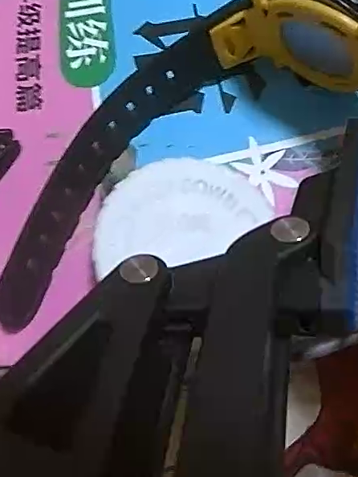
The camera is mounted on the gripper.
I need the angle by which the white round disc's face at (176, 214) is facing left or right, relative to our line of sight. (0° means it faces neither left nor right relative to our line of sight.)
6° left
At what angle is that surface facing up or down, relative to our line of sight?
12° up
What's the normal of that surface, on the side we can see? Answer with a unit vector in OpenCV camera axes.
[-0.10, -0.16, -0.98]
